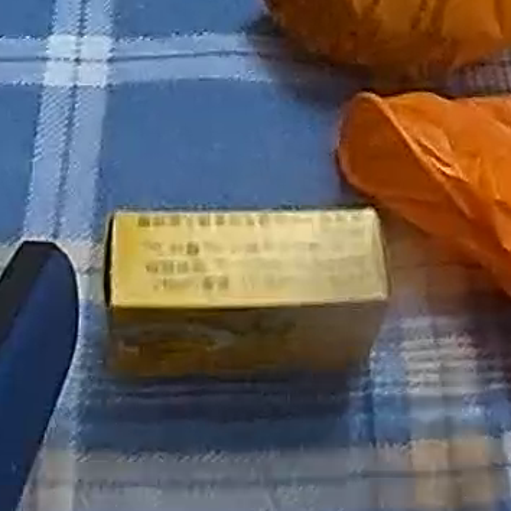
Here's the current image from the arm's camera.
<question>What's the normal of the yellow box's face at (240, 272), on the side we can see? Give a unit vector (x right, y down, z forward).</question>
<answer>x=0.07, y=-0.42, z=-0.90</answer>
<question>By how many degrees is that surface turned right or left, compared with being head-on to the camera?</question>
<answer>3 deg right</answer>
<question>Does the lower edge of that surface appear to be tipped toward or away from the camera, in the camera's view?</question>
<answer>toward the camera</answer>
